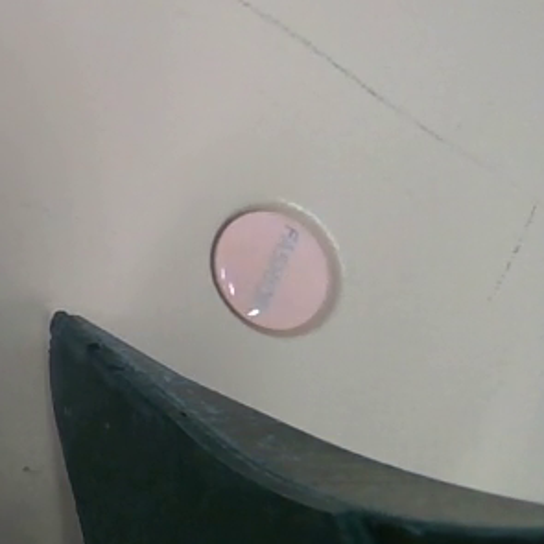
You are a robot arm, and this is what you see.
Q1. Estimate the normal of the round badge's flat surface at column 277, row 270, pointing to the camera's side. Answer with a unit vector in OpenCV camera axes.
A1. x=0.58, y=-0.18, z=-0.80

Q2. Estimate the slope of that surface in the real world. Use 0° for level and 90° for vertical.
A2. 1 degree

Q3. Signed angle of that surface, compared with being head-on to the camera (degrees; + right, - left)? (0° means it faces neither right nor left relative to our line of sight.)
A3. 36

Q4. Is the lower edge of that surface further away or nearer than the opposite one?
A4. nearer

